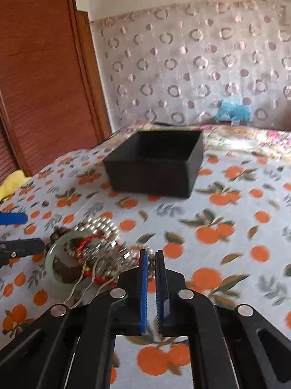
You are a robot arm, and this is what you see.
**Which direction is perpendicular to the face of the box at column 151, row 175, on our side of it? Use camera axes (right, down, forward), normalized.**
x=-0.39, y=0.60, z=-0.70

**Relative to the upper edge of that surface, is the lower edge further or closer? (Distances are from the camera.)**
Further.

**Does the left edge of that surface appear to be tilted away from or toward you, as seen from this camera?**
Away from me.

